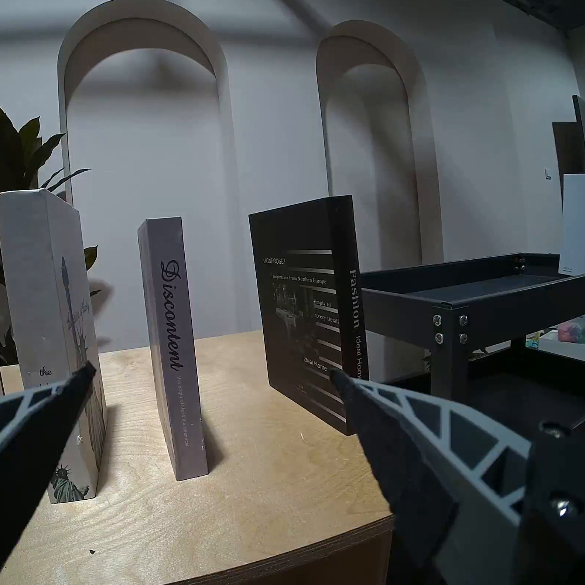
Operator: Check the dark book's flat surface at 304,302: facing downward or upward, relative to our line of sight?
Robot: down
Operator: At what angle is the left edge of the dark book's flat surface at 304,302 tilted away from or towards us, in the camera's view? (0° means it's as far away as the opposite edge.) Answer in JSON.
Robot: {"direction": "away", "degrees": 56}
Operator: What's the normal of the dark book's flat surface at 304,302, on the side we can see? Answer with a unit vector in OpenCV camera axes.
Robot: x=-0.83, y=0.18, z=-0.53
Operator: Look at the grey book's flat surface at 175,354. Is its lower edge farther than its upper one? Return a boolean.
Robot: true
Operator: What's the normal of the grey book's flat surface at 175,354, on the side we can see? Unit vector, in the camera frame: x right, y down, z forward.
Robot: x=0.41, y=0.12, z=-0.91
